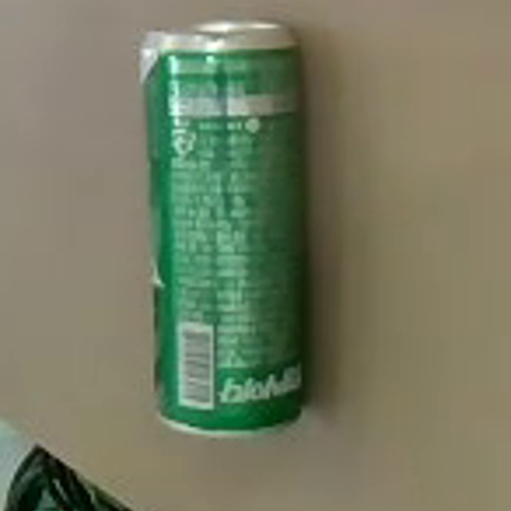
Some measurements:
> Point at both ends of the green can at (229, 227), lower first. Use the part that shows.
(238, 432) and (212, 22)
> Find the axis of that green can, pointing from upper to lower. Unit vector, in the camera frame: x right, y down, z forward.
x=0.04, y=0.98, z=0.21
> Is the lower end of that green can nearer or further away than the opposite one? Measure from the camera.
Further away.
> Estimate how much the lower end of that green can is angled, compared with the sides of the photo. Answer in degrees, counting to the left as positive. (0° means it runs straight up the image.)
-4
